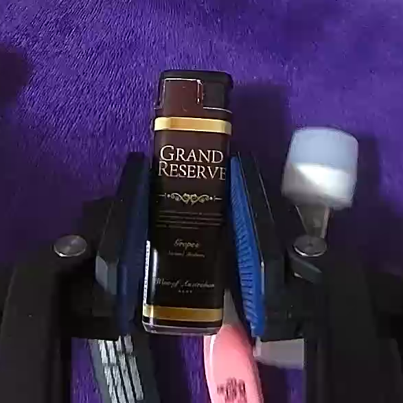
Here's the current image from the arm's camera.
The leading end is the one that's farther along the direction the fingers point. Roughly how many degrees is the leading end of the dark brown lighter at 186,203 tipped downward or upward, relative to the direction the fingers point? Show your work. Ends: upper 191,70; lower 181,334
Axis, lower to upper (right, down, forward): x=0.03, y=-1.00, z=0.04
Fingers: x=-0.03, y=-0.56, z=0.83
Result: 54 degrees upward
